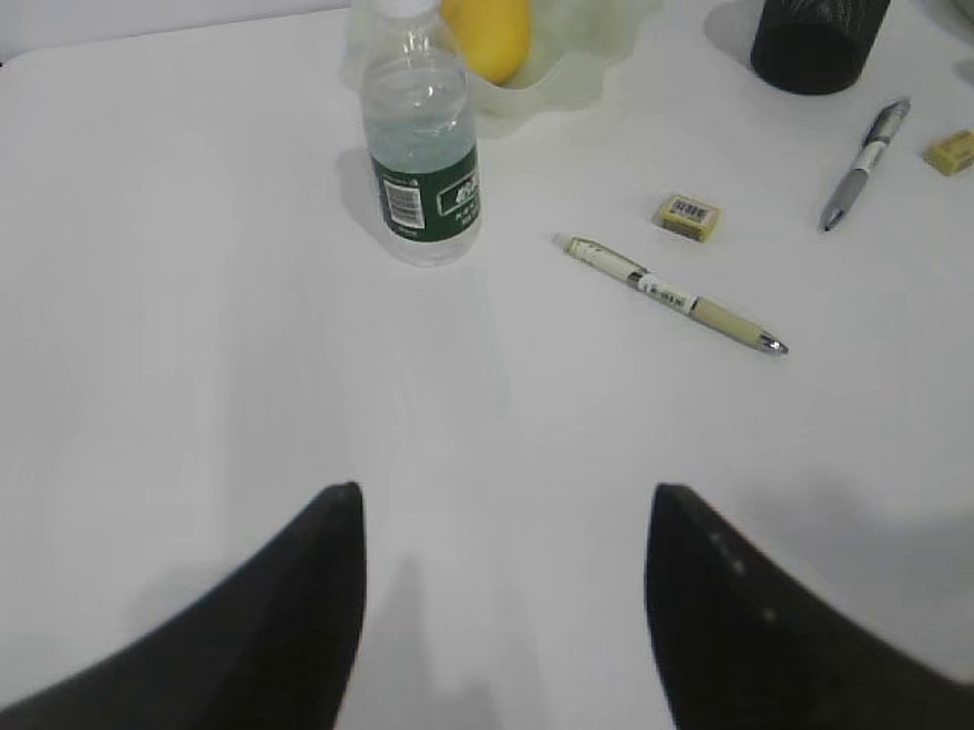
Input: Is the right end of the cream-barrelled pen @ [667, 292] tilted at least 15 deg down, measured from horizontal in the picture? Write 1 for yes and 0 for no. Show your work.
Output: Ends: right [786, 353]; left [556, 235]
Result: 1
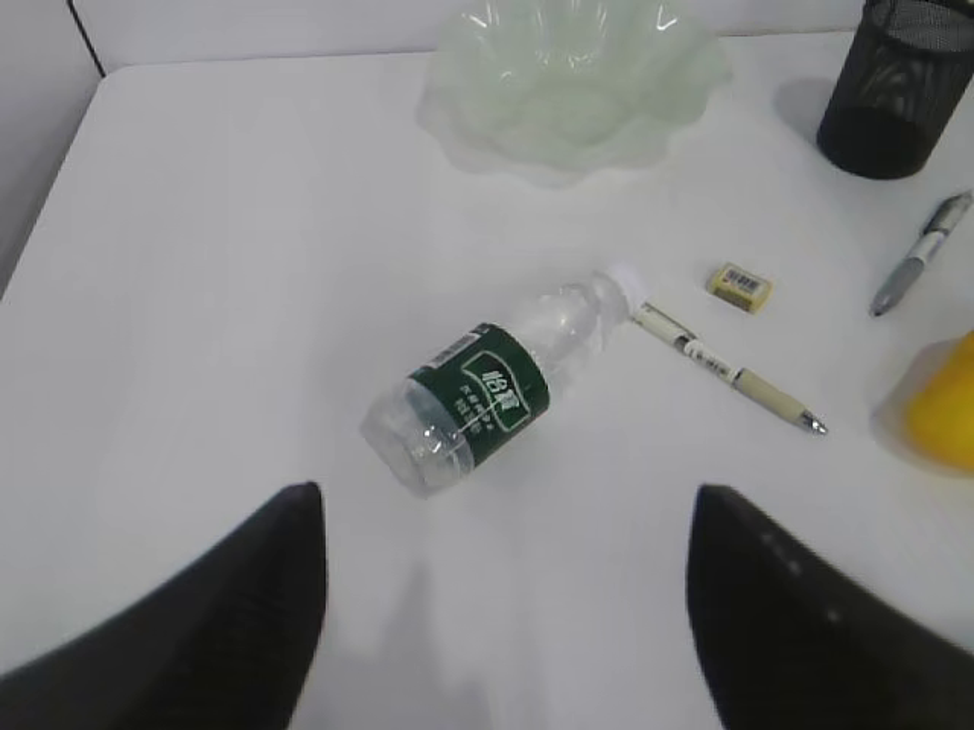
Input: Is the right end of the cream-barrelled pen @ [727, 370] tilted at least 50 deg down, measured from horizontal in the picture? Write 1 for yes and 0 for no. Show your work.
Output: Ends: right [826, 435]; left [637, 311]
Result: 0
